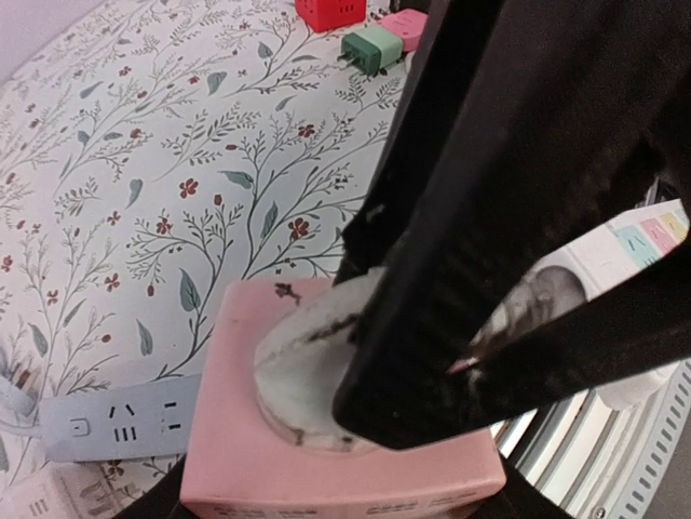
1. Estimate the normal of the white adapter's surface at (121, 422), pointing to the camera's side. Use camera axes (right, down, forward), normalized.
[0.02, -0.36, -0.93]
